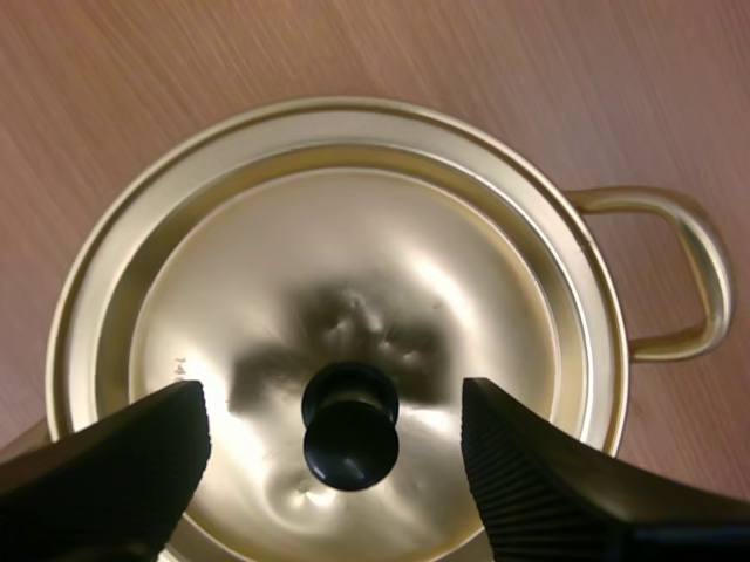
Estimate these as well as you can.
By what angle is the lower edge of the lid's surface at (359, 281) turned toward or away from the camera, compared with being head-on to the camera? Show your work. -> Normal (right, down, forward): (0.00, 0.08, -1.00)
Result: away from the camera by 5 deg
